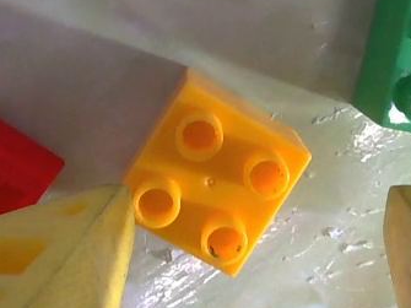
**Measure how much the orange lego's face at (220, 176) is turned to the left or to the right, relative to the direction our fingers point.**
7° right

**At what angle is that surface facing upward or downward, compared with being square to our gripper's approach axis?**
26° up

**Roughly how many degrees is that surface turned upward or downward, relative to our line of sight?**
20° down

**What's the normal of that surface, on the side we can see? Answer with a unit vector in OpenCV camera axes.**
x=0.00, y=0.30, z=-0.95

